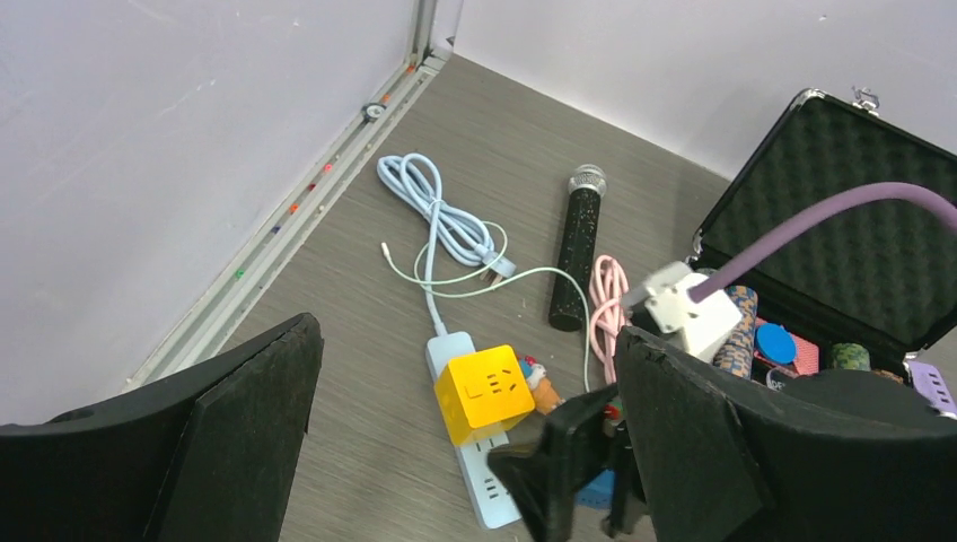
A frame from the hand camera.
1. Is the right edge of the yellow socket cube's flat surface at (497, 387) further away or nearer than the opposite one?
Further away.
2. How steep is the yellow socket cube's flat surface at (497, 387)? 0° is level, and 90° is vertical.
2 degrees.
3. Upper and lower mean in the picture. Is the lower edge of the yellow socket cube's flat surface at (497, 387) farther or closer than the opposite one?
Closer.
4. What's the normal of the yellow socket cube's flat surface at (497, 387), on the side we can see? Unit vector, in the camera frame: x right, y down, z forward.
[0.26, -0.52, -0.81]
